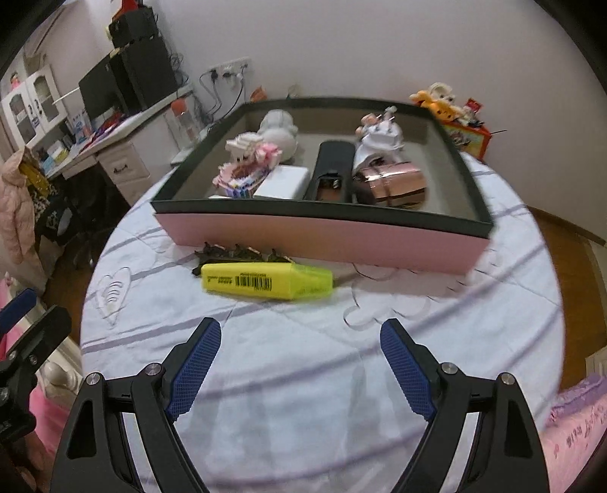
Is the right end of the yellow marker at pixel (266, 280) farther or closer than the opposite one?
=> Closer.
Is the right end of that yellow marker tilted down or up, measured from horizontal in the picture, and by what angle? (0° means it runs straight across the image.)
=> 5 deg down.
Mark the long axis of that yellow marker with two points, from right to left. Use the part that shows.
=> (332, 285) and (201, 274)
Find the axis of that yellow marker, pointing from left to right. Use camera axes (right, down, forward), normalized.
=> x=0.99, y=0.05, z=-0.15
